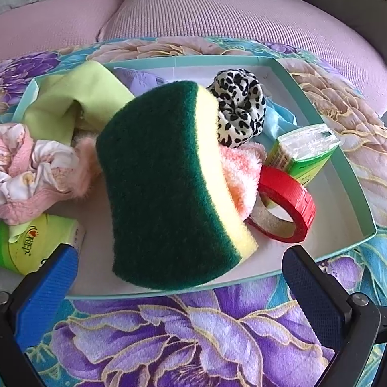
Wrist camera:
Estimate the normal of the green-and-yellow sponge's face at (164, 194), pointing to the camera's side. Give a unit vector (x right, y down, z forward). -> x=-0.51, y=0.01, z=-0.86
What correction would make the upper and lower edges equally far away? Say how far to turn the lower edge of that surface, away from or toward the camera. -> turn it 1° toward the camera
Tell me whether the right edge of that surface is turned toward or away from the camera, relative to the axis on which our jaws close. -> toward
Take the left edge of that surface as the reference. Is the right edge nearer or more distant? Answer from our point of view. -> nearer
